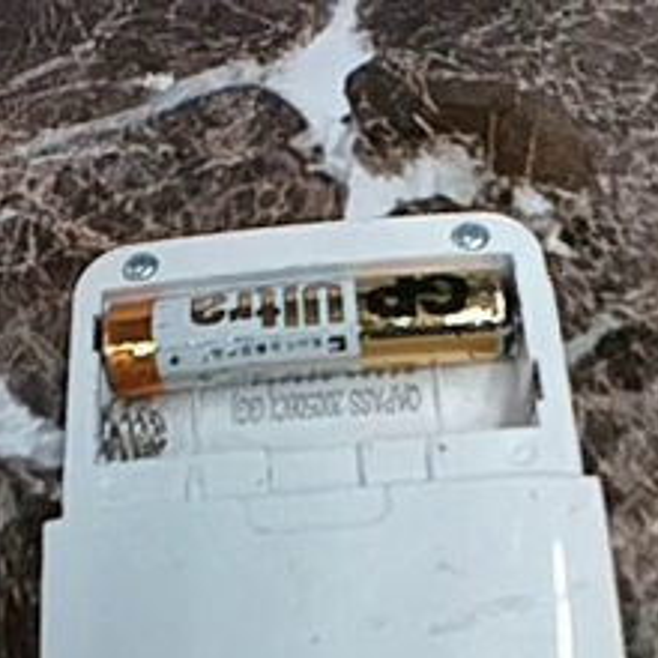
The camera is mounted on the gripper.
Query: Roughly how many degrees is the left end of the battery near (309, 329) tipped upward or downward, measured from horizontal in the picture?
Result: downward by 6°
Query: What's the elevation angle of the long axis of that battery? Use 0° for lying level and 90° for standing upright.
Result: 1°
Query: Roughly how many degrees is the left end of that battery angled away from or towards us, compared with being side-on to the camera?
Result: away from us by 2°
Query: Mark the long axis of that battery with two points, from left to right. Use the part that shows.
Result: (103, 356) and (516, 313)
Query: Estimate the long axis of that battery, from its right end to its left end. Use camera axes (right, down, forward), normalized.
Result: (-0.99, 0.10, 0.02)
